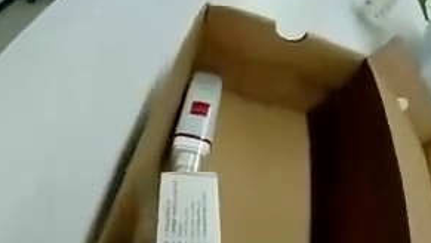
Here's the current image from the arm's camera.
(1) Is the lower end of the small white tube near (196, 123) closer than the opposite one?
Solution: Yes
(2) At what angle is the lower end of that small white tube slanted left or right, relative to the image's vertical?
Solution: Left by 15 degrees
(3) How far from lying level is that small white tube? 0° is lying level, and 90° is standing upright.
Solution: 3 degrees
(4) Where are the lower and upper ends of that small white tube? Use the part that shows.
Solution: (182, 173) and (209, 73)
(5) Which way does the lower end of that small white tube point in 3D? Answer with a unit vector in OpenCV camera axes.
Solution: [-0.17, 0.74, -0.65]
